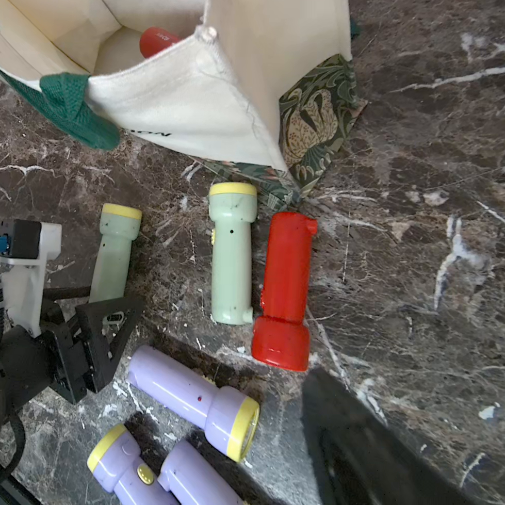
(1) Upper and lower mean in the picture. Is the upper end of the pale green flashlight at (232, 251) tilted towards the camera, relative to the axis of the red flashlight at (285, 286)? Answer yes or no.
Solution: yes
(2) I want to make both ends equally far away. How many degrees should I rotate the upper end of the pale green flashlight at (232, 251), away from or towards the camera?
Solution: 0 deg
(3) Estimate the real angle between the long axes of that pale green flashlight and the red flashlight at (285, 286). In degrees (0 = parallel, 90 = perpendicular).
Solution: 11 deg
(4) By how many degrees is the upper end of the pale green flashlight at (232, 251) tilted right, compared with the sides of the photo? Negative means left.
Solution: 2
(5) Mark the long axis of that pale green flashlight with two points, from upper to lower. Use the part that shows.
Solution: (234, 182) and (230, 324)
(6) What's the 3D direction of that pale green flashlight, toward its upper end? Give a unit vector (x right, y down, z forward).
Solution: x=0.04, y=-1.00, z=0.00
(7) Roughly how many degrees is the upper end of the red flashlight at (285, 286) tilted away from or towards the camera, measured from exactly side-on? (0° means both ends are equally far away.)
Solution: 6 deg away
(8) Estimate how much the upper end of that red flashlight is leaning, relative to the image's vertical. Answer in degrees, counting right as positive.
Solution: 4
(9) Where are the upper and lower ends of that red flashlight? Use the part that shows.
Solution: (291, 212) and (279, 367)
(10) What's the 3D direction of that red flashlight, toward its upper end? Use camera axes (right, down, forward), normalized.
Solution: x=0.13, y=-0.98, z=0.17
